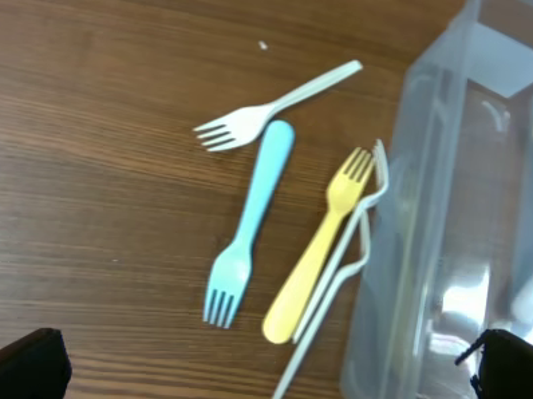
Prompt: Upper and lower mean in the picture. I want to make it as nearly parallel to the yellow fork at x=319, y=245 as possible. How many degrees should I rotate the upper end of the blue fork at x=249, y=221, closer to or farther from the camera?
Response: Turn it farther from the camera by 3°

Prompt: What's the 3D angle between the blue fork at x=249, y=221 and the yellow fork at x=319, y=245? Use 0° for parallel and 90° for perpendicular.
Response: 10°

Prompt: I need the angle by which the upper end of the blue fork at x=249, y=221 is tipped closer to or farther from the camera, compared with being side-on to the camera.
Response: Farther by 15°

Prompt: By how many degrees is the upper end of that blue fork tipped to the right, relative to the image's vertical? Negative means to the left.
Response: 20

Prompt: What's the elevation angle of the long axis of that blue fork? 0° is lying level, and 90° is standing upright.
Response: 1°

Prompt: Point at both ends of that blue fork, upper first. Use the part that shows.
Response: x=286, y=122 and x=212, y=324

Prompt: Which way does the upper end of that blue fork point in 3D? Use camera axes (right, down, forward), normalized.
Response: x=0.32, y=-0.90, z=0.30

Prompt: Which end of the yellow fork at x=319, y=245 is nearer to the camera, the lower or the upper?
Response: Lower

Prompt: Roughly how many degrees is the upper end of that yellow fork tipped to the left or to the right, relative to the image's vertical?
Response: Right by 26°

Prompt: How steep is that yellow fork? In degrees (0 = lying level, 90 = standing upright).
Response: 1°

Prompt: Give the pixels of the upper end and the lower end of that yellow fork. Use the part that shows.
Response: x=366, y=150 and x=271, y=341

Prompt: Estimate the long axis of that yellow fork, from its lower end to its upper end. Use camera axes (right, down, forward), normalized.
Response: x=0.47, y=-0.81, z=0.36

